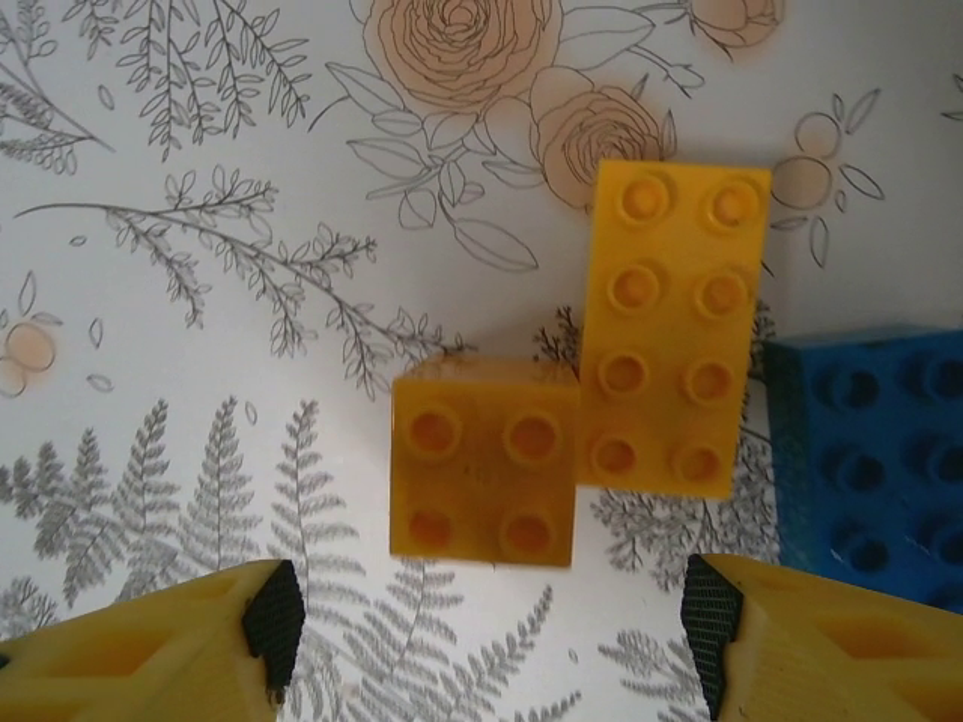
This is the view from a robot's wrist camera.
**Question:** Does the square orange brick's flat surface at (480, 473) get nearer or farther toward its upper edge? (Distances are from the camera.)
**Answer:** nearer

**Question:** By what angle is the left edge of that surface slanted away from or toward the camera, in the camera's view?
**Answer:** 6° away

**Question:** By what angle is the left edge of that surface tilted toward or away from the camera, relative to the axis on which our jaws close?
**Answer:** 5° away

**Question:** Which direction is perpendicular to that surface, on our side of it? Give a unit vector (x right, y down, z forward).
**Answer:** x=-0.10, y=0.11, z=-0.99

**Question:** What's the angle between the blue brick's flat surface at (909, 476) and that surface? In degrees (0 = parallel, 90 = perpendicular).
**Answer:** 1°

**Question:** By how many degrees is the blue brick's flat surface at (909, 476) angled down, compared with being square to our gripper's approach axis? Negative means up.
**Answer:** -19

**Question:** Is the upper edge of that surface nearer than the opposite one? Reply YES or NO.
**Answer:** YES

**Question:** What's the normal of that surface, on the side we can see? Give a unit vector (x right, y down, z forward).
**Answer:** x=-0.12, y=0.11, z=-0.99

